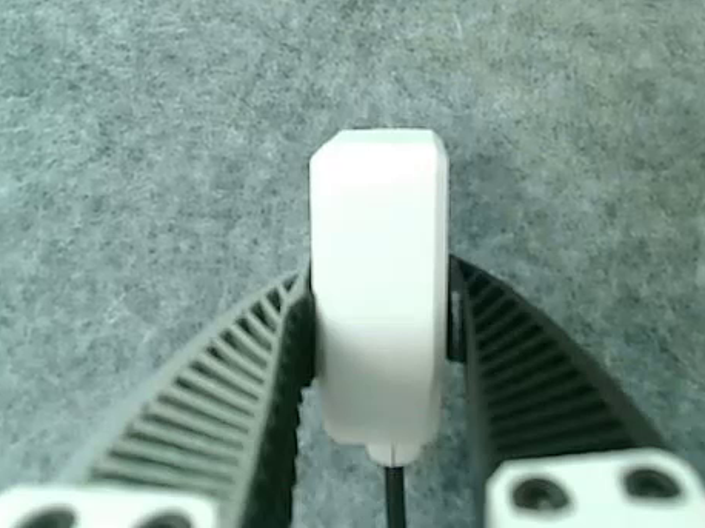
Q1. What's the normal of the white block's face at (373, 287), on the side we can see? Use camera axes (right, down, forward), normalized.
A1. [-0.15, 0.25, -0.96]

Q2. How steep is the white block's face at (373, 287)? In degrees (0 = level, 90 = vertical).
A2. 26 degrees

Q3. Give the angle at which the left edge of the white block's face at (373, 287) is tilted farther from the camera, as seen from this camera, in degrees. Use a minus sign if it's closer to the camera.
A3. 7

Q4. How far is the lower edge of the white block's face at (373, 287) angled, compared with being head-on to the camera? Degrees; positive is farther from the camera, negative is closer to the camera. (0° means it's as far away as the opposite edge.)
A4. 16

